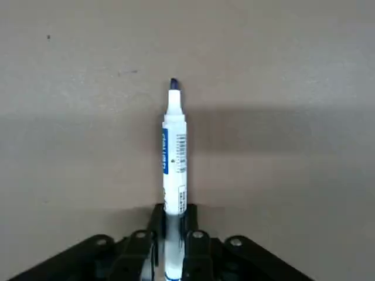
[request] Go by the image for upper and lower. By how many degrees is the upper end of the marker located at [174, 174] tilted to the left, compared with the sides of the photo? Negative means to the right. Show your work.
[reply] Ends: upper [175, 78]; lower [173, 280]
Result: 0
